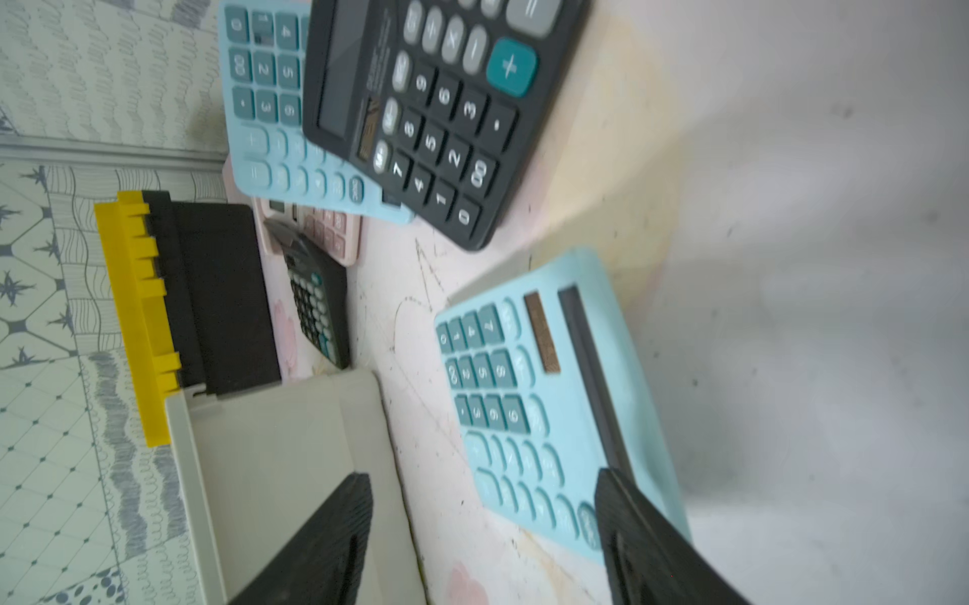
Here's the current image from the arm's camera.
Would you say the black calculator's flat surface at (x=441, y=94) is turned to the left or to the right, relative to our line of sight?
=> left
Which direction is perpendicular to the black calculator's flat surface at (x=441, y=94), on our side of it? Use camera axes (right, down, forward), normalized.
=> (-0.54, 0.21, -0.81)
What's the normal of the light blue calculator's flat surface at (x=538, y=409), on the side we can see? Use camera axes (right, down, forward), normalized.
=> (-0.79, 0.19, -0.58)
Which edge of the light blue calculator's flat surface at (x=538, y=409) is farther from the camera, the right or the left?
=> left
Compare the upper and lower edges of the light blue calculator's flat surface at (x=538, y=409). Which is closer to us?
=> upper
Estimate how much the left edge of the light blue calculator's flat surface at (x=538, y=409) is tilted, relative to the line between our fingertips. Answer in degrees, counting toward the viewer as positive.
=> -53
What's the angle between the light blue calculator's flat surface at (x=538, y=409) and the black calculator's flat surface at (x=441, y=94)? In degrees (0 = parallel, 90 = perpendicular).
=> 19 deg
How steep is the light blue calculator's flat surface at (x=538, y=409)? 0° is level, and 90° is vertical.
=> 8 deg
